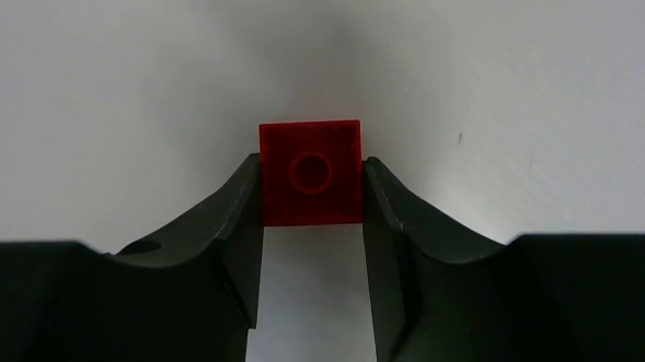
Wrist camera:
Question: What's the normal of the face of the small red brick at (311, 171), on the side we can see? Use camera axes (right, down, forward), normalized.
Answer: x=0.00, y=0.14, z=-0.99

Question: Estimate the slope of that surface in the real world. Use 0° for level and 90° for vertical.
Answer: 5°

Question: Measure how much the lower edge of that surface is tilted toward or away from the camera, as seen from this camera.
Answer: 7° away

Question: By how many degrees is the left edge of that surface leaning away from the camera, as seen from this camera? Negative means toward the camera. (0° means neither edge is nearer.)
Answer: 2

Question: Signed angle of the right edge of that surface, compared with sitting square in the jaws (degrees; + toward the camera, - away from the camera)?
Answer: 1

